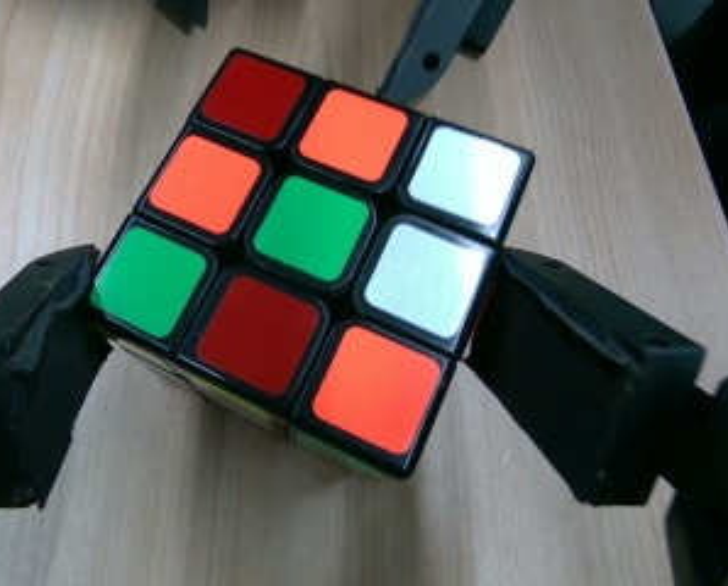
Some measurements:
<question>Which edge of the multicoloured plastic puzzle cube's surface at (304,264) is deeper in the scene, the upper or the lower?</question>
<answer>upper</answer>
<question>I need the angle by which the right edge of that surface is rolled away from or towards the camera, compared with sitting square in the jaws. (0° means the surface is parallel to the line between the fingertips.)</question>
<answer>4 degrees towards</answer>
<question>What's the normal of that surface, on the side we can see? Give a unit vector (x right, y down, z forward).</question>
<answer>x=0.13, y=-0.32, z=-0.94</answer>
